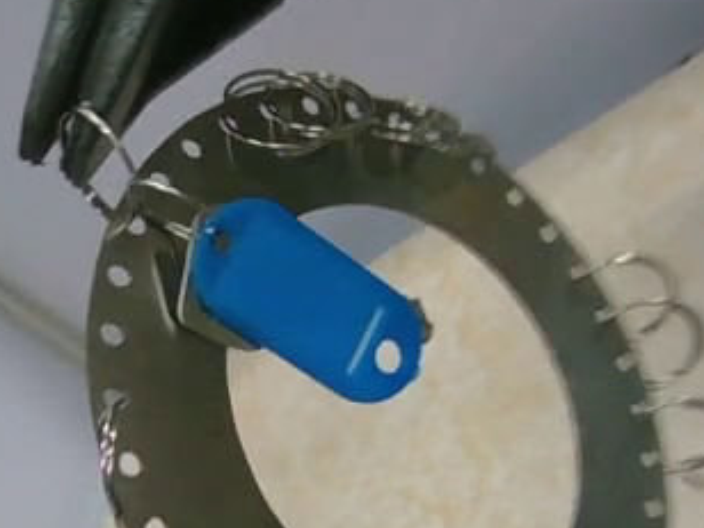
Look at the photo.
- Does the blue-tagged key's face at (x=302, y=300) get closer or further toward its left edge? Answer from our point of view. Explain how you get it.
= Normal (right, down, forward): (0.34, 0.16, -0.93)
Result: closer
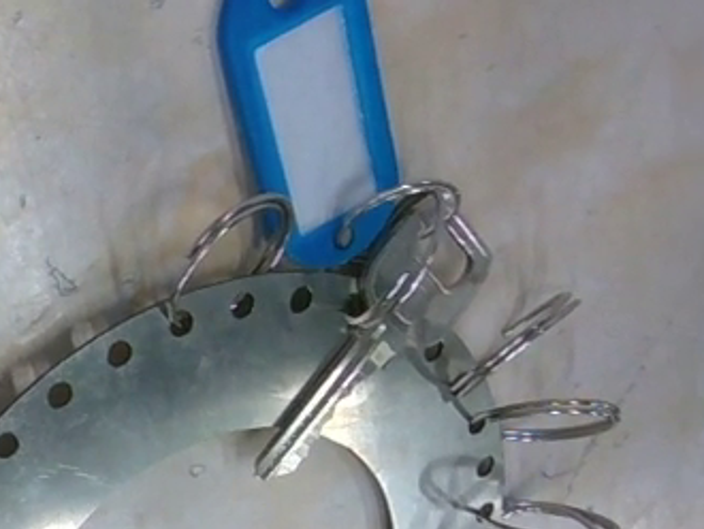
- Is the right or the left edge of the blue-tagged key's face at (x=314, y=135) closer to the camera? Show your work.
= Normal (right, down, forward): (0.68, 0.20, -0.71)
Result: left
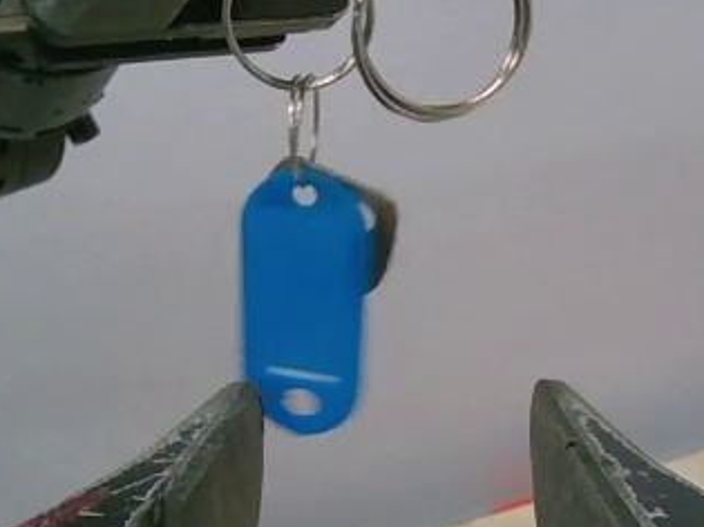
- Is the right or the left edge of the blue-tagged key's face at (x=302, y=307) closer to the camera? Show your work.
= Normal (right, down, forward): (-0.24, 0.14, -0.96)
Result: right
